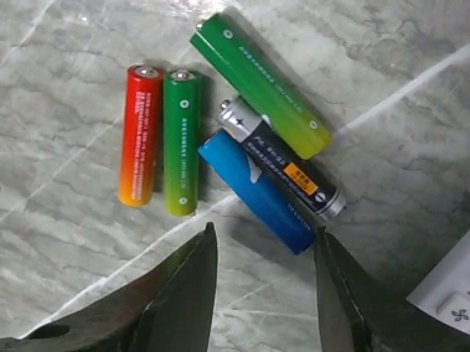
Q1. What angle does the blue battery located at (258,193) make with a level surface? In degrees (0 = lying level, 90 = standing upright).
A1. 1 deg

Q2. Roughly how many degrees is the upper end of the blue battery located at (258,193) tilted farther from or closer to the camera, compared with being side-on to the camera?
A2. closer to the camera by 13 deg

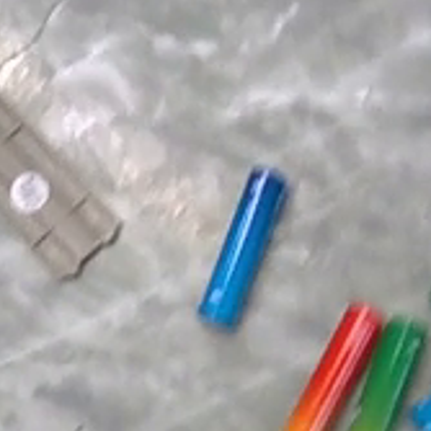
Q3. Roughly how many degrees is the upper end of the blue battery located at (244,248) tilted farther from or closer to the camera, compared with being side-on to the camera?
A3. farther from the camera by 12 deg

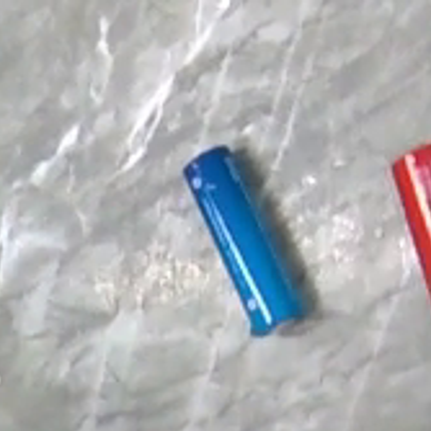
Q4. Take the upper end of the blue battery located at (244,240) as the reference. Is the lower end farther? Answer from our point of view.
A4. no

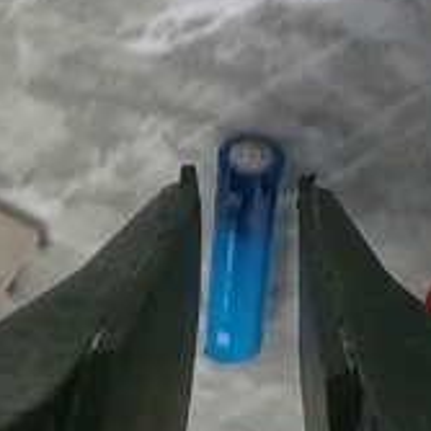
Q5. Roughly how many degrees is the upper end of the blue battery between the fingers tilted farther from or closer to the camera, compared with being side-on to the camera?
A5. closer to the camera by 35 deg

